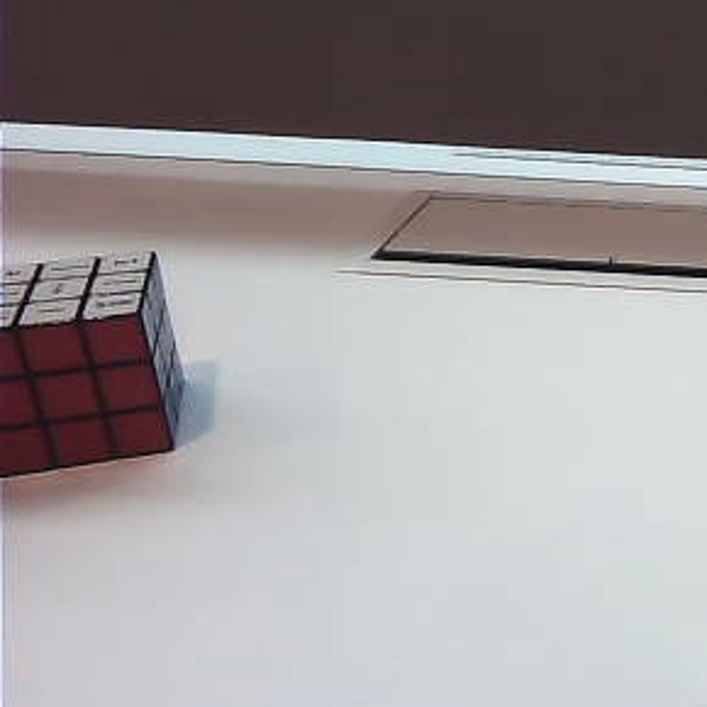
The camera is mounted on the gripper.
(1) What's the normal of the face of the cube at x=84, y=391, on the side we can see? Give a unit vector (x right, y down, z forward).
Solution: x=0.07, y=0.45, z=-0.89
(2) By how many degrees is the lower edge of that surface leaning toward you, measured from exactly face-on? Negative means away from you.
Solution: -29
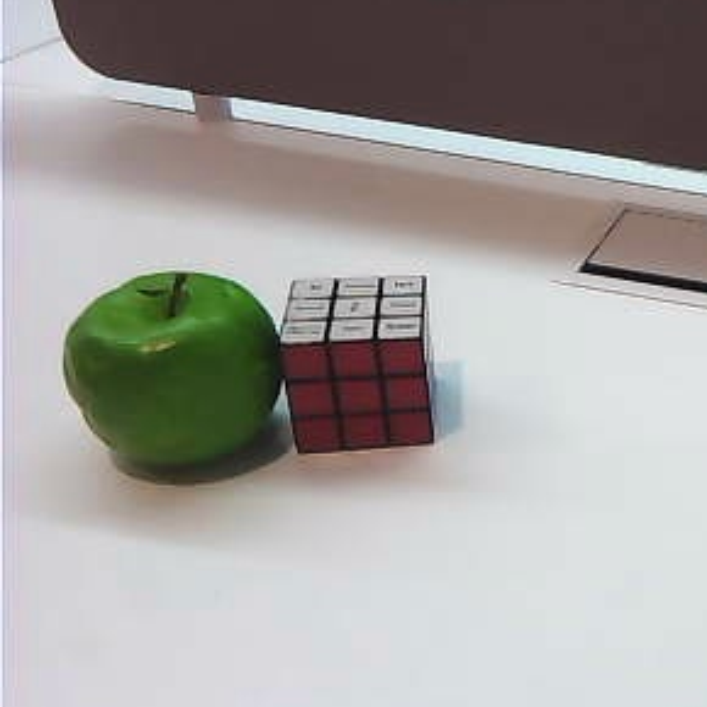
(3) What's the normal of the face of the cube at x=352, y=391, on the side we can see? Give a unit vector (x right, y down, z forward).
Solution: x=-0.05, y=0.52, z=-0.85
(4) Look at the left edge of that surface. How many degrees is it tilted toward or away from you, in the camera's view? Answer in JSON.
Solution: {"direction": "away", "degrees": 3}
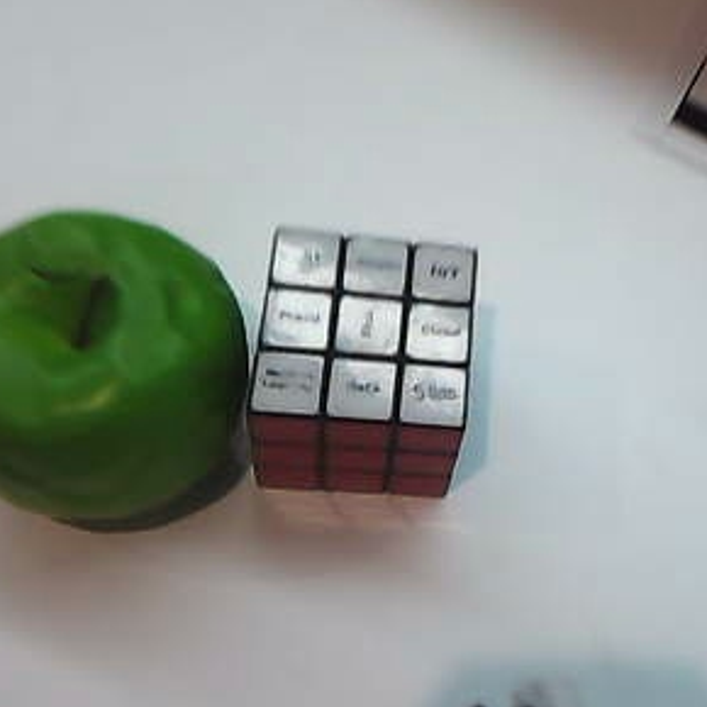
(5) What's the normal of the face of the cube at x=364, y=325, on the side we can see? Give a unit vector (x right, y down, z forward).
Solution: x=0.03, y=-0.40, z=-0.92
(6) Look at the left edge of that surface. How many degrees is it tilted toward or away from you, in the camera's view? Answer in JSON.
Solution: {"direction": "toward", "degrees": 2}
